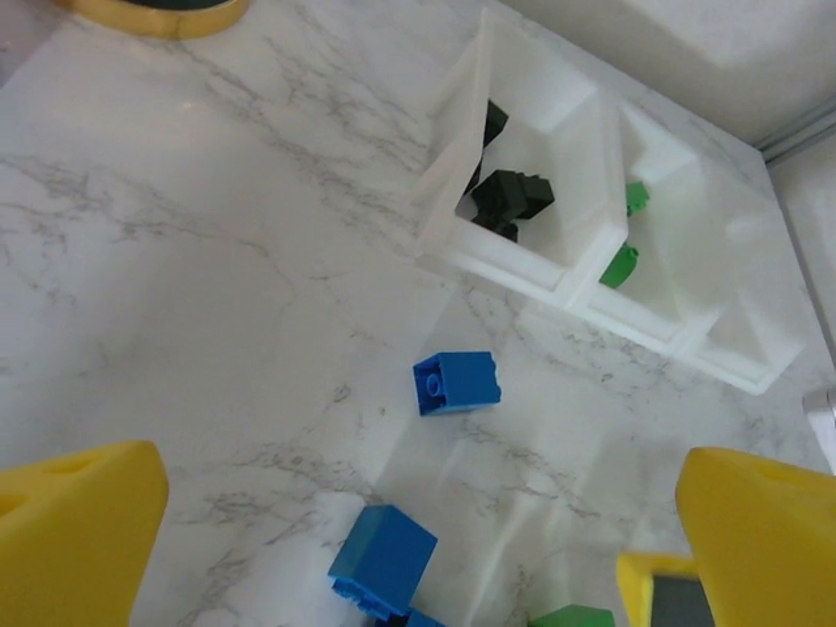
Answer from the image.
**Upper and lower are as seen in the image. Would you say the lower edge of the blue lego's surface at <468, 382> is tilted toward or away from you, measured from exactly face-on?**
toward me

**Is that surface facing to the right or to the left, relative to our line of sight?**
to the right

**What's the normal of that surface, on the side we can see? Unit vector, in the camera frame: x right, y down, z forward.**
(0.49, -0.33, -0.80)

